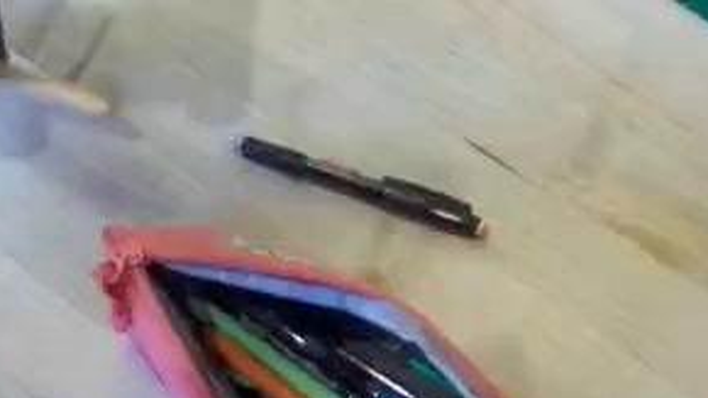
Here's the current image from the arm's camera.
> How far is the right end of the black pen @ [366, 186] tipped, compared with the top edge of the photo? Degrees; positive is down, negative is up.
18
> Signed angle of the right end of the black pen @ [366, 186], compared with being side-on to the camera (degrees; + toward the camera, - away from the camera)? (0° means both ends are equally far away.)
17
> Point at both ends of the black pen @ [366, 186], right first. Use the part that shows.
[488, 225] and [239, 145]
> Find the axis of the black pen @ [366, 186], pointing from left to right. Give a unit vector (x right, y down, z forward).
(0.91, 0.28, -0.30)
